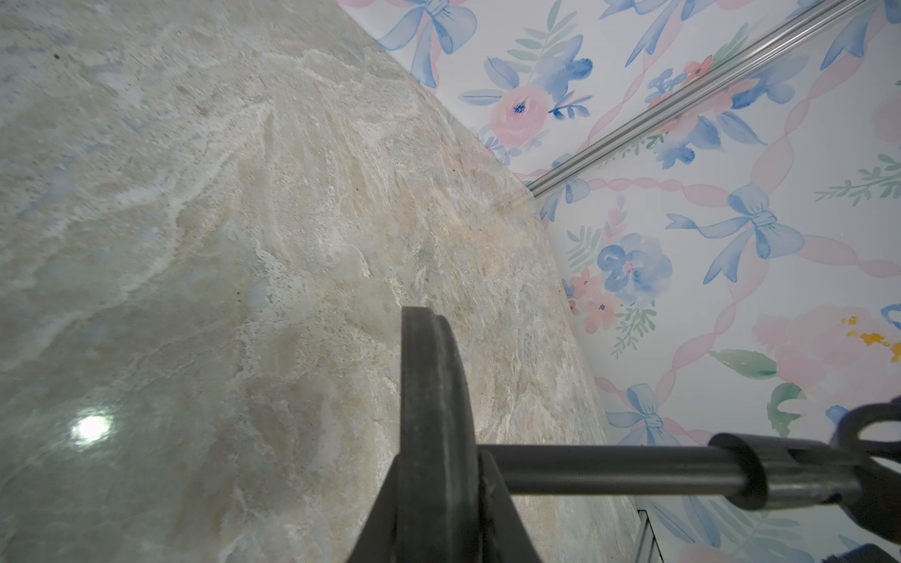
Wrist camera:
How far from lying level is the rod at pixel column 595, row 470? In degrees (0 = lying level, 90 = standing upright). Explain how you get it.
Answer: Ends: right column 746, row 475; left column 478, row 466
Axis, left to right (right, down, forward): x=1.00, y=0.05, z=0.06
Up: x=0.77, y=-0.37, z=-0.52
Result: 46°
